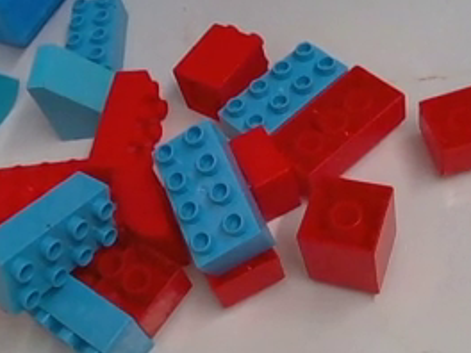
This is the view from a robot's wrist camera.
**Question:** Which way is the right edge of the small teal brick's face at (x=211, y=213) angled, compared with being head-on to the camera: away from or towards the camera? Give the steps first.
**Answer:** Normal (right, down, forward): x=-0.37, y=-0.38, z=-0.85
Result: towards the camera

